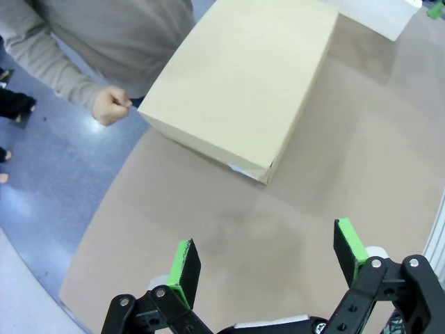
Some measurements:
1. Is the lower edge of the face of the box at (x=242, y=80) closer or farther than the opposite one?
Closer
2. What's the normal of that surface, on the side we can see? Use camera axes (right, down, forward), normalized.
x=-0.12, y=-0.22, z=-0.97
